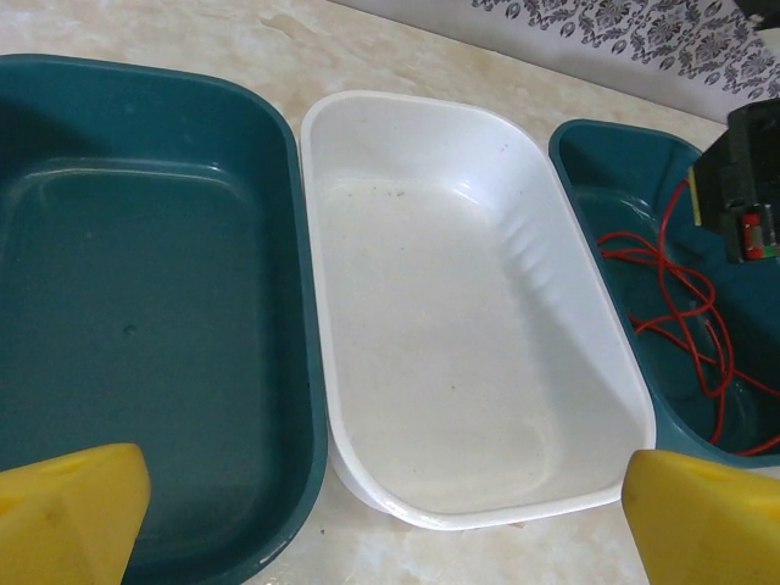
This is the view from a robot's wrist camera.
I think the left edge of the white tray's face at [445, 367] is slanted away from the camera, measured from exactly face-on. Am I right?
no
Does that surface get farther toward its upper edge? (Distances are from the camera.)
yes
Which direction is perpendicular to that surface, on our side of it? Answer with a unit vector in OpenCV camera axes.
[0.29, -0.48, -0.83]
